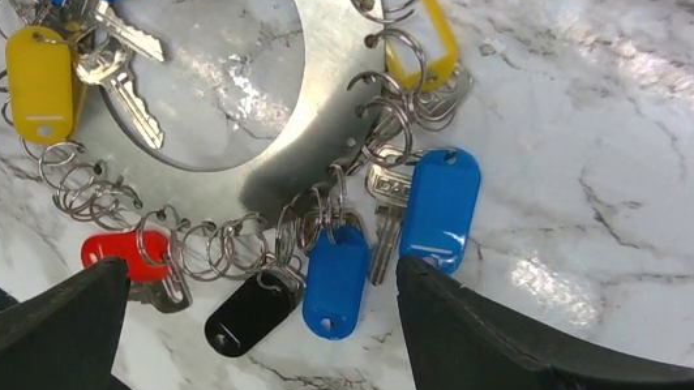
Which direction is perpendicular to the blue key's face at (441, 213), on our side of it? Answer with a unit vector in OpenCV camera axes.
(-0.15, 0.29, -0.95)

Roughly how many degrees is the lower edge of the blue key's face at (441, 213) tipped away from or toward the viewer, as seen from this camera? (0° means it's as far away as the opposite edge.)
Away by 19 degrees.

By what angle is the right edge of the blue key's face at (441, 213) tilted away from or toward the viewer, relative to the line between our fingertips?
Toward by 16 degrees.

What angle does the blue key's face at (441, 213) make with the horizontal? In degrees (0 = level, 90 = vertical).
3 degrees.

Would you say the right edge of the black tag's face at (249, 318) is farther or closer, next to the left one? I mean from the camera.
Closer.

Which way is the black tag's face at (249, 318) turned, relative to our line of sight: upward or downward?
Down.

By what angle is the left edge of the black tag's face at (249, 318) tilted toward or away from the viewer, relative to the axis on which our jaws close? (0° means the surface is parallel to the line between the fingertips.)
Away by 21 degrees.

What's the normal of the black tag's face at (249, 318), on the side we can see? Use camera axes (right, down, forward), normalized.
(-0.24, 0.27, -0.93)

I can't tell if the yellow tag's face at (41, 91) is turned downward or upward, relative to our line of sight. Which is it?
Down.

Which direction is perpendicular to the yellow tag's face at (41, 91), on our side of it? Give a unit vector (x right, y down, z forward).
(0.45, 0.54, -0.71)

